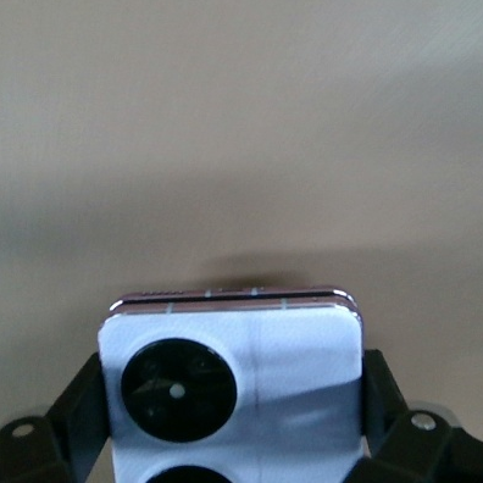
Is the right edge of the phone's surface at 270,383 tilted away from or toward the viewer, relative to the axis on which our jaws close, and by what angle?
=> 2° away from the viewer.
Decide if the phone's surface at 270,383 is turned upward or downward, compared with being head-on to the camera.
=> Downward.
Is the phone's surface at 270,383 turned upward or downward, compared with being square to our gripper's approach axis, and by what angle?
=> 1° downward.
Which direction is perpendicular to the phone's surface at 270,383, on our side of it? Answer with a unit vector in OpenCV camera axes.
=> [-0.01, 0.23, -0.97]
